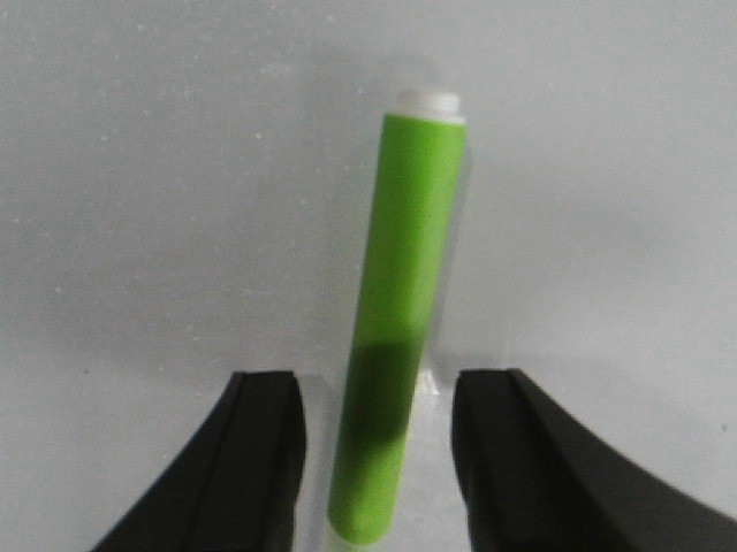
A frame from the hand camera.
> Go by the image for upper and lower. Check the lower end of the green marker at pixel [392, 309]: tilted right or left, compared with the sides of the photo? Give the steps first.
Ends: lower [354, 543]; upper [428, 89]
Result: Left.
